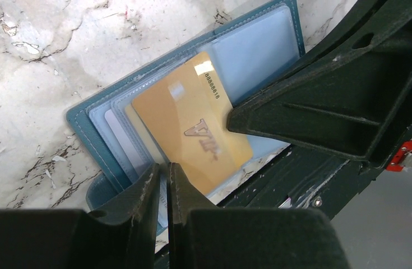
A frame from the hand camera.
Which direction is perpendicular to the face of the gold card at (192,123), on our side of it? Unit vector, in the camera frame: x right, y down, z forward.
(0.49, 0.22, -0.85)
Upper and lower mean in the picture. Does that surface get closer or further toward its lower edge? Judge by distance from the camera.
Further
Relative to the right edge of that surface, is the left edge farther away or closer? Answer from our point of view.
Closer
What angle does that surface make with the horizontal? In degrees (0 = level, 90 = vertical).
4°
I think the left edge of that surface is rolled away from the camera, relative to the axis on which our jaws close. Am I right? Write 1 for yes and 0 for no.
0
